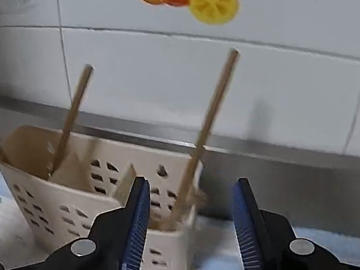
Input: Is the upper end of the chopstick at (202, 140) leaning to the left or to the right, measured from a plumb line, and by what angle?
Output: 18° right
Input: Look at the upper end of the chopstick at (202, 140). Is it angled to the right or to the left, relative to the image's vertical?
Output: right
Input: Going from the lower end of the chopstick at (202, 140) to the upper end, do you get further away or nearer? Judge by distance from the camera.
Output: nearer
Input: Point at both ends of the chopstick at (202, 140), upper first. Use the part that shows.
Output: (234, 48) and (168, 231)
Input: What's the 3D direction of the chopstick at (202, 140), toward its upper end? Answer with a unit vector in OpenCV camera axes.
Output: x=0.31, y=-0.91, z=-0.28
